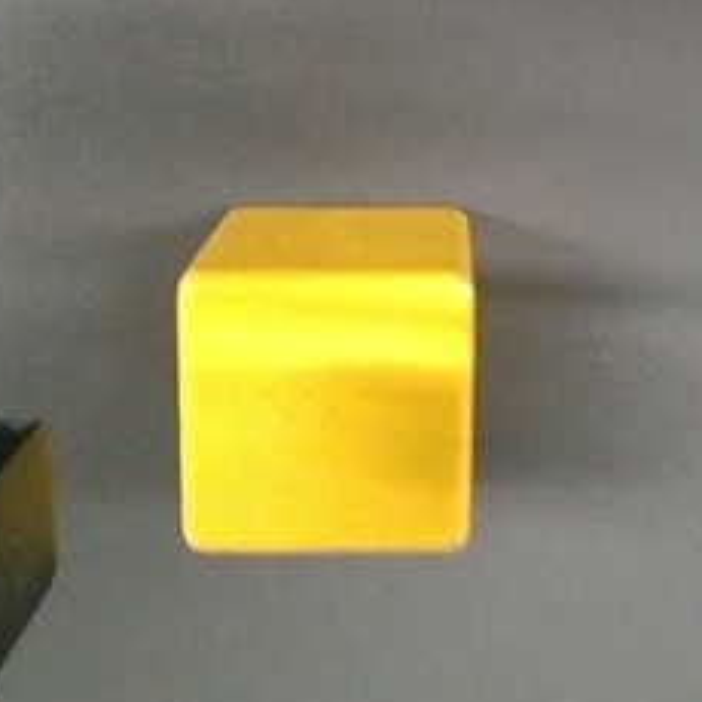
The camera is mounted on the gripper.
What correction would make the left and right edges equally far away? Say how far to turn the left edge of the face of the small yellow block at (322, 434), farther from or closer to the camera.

turn it closer to the camera by 4°

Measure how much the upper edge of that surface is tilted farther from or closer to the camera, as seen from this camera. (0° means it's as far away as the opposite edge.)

closer by 23°

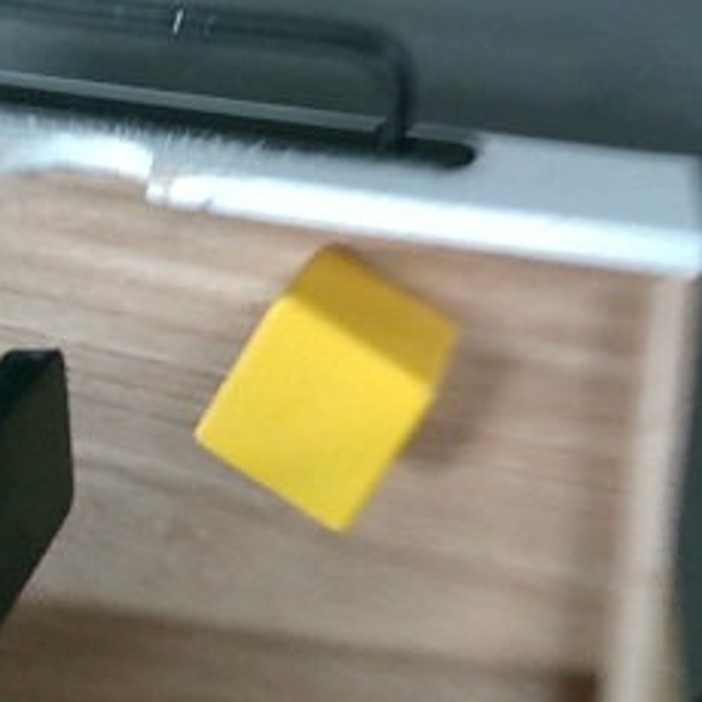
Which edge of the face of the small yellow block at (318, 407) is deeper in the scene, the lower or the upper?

lower

